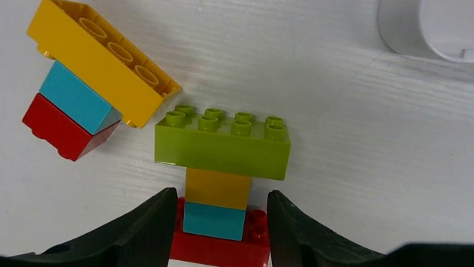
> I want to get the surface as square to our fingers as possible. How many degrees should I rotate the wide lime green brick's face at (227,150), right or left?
turn it 7° right
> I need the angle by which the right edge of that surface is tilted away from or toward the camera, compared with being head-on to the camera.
7° toward
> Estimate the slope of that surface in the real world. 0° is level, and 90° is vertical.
3°
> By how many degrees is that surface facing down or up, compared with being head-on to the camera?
17° down
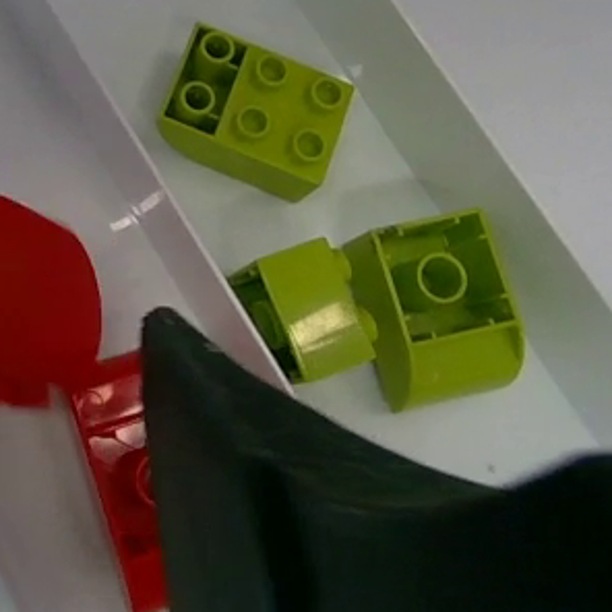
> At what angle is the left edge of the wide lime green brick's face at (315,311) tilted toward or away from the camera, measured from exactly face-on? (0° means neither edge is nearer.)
22° toward
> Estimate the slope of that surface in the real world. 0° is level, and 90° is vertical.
2°
